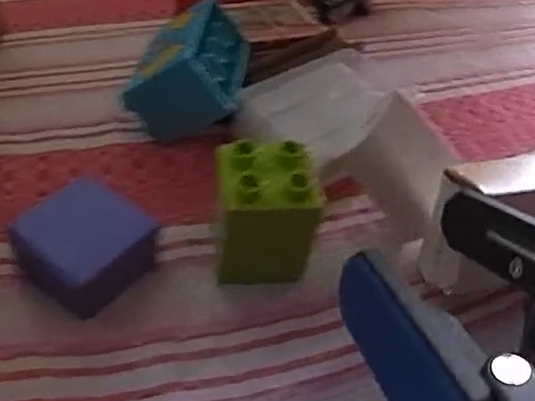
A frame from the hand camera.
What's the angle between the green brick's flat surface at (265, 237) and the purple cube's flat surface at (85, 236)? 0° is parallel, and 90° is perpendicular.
88°
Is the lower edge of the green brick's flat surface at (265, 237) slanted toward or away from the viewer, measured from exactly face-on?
away
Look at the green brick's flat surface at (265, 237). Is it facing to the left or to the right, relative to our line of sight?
right
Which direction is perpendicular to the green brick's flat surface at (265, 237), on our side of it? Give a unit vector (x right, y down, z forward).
[0.14, 0.69, -0.71]
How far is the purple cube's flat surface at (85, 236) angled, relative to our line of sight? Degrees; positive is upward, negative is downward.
41
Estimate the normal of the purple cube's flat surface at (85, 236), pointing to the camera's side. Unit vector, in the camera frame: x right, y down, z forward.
[0.12, -0.71, -0.70]
